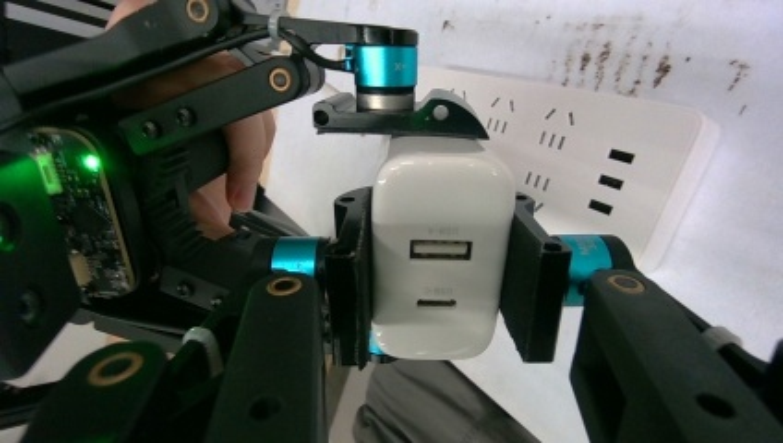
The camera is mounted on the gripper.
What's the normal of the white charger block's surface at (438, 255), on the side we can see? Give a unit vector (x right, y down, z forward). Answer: x=-0.02, y=0.33, z=-0.94
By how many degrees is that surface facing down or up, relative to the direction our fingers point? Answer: Down by 2 degrees
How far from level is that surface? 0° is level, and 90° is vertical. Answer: 52 degrees
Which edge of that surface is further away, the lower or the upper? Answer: Lower
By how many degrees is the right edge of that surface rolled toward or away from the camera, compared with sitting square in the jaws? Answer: Toward by 2 degrees
